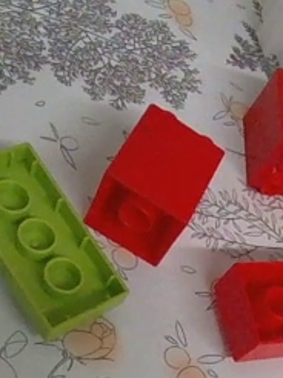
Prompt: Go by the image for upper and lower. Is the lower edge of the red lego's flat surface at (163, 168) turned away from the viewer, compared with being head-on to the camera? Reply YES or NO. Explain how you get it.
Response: Normal (right, down, forward): (0.34, -0.55, -0.76)
Result: NO

